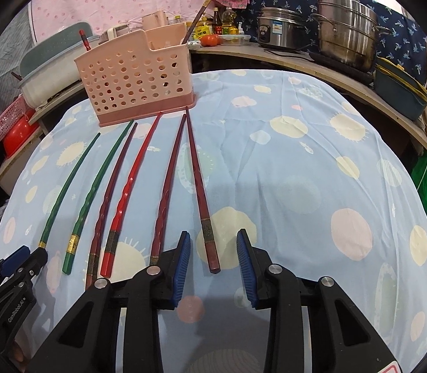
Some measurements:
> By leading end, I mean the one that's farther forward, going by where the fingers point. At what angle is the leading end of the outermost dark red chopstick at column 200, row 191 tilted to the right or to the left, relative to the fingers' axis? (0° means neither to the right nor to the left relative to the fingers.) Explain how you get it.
Ends: upper column 187, row 109; lower column 215, row 273
Axis, lower to upper (right, down, forward): (-0.18, -0.76, 0.63)
Fingers: (0.00, -0.22, 0.98)
Result: 13 degrees left
